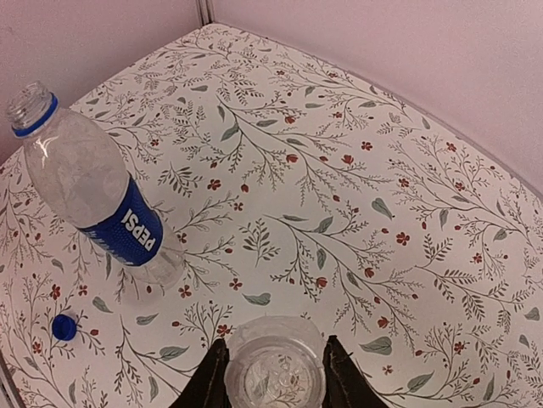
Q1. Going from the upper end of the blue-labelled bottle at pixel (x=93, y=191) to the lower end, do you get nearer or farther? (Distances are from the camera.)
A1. farther

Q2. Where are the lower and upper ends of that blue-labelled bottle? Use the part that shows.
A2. (x=178, y=279) and (x=20, y=91)

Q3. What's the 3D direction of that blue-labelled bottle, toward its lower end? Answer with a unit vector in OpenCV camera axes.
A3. (0.11, 0.57, 0.81)

